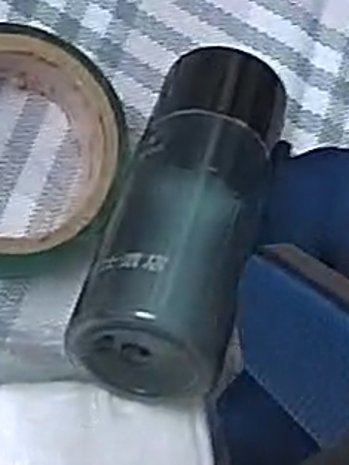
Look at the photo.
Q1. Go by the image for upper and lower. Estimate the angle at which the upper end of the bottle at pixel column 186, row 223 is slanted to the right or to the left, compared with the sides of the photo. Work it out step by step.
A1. Ends: upper column 237, row 49; lower column 129, row 395
Result: Right by 17°.

